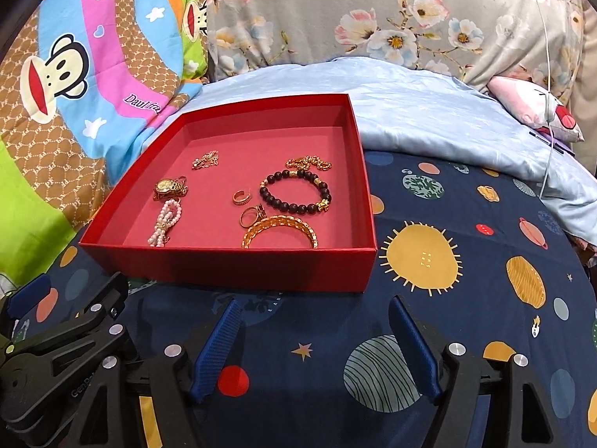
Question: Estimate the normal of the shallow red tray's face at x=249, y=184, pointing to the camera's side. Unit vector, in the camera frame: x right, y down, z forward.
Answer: x=-0.10, y=-0.66, z=-0.74

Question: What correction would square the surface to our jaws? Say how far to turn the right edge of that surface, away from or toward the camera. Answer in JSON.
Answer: {"turn": "away", "degrees": 3}

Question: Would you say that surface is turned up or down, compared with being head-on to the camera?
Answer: Up.

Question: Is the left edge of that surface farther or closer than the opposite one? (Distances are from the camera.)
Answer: Farther.

